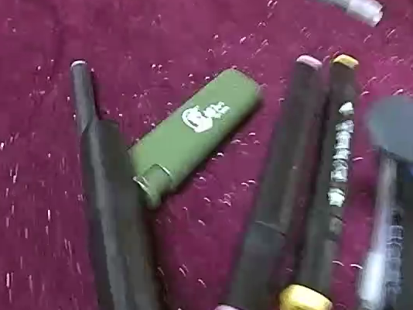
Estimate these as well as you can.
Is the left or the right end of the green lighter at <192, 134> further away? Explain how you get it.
Ends: left <132, 192>; right <252, 78>
Axis, right to left (right, down, forward): (-0.53, 0.55, -0.65)
Result: right
